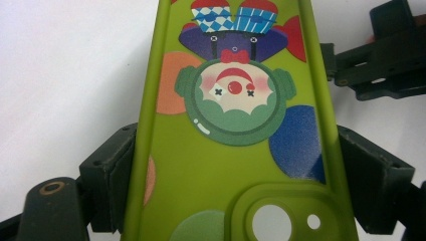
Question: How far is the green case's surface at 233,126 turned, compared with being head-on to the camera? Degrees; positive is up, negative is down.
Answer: 17

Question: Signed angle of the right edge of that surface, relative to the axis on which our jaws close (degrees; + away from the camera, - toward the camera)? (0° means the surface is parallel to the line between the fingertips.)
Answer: -1

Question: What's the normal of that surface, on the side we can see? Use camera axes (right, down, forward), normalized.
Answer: [-0.01, -0.31, -0.95]

